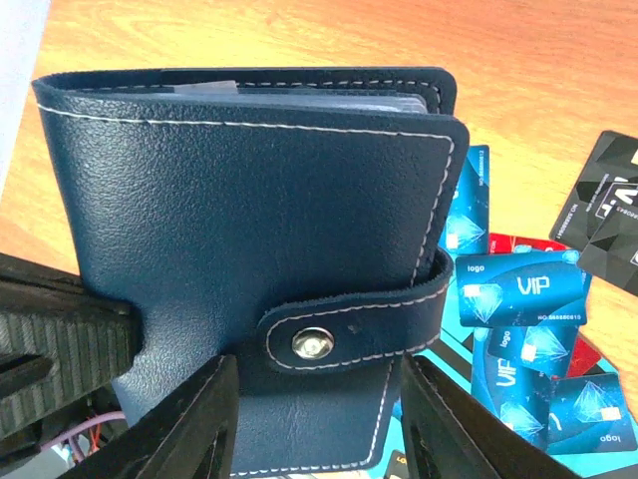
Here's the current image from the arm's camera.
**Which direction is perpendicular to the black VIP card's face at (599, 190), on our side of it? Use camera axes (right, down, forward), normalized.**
x=-0.34, y=0.01, z=-0.94

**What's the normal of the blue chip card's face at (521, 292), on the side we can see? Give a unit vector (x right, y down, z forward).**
x=-0.31, y=-0.10, z=-0.95

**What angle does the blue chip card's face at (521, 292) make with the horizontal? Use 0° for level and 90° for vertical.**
6°

